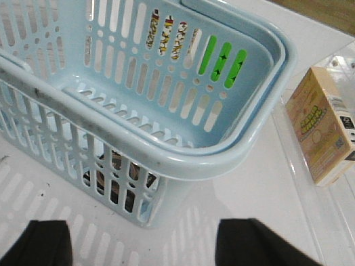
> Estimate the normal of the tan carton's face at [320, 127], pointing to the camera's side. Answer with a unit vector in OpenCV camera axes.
x=-0.97, y=-0.10, z=-0.23
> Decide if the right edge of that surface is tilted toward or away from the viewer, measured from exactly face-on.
toward
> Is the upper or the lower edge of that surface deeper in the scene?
upper
